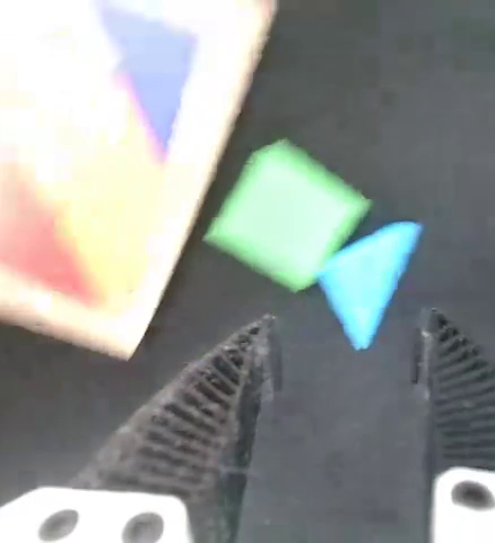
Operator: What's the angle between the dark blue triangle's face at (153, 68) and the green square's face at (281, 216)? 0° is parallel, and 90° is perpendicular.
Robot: 3°
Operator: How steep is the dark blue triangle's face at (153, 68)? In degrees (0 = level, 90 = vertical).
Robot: 4°
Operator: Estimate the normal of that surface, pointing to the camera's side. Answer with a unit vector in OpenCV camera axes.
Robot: x=0.01, y=0.19, z=-0.98
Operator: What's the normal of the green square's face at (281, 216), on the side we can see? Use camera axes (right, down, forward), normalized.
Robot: x=-0.02, y=0.23, z=-0.97
